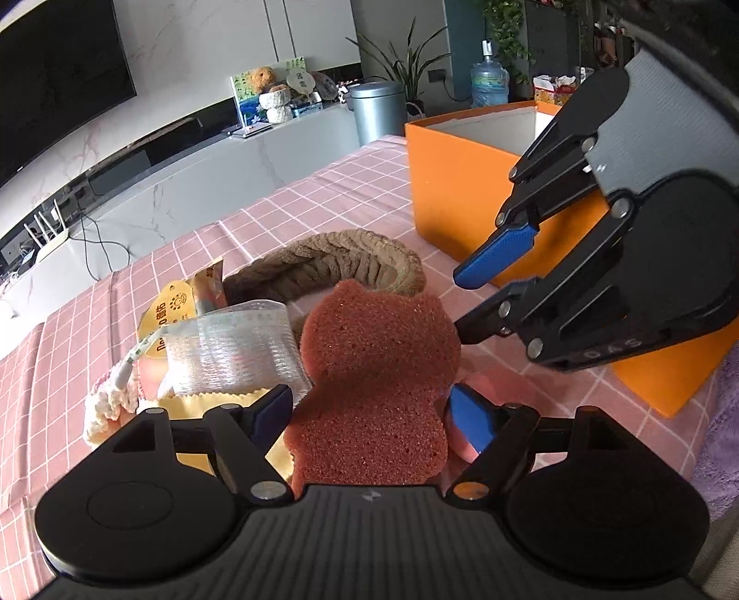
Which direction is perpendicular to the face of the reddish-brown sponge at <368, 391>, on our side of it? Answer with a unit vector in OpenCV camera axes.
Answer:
x=-0.01, y=-0.40, z=-0.92
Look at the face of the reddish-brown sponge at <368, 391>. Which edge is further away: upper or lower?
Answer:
upper
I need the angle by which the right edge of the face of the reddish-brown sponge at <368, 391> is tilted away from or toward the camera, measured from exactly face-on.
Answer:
toward by 1°
